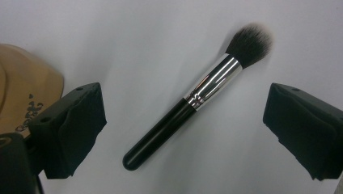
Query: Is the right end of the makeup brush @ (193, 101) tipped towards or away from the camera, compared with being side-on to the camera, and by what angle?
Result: towards by 2°
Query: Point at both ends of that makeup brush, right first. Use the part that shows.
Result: (266, 29) and (125, 167)
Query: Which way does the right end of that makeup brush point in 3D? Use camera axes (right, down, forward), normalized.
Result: (0.70, -0.70, -0.10)
